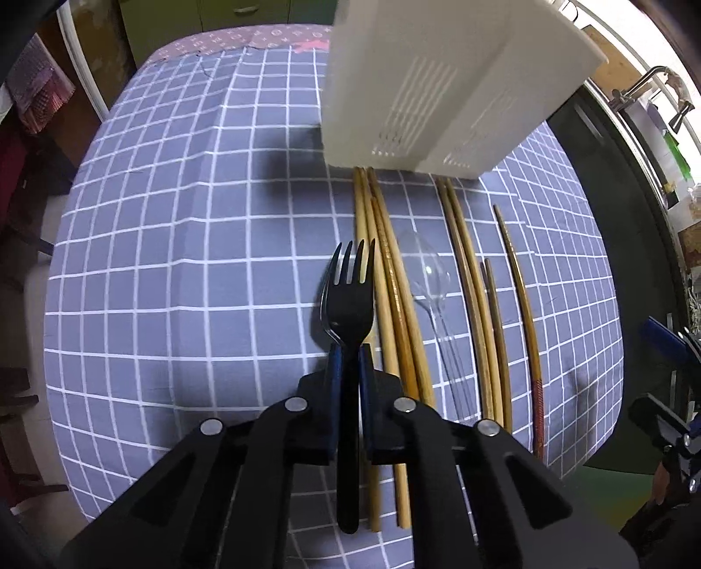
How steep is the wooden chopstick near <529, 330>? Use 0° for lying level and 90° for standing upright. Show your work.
Ends: lower <538, 460>; upper <494, 204>
Axis, upper to lower (right, down, forward): (0.16, 0.96, -0.22)
Up: (0.20, -0.25, -0.95)
Result: 0 degrees
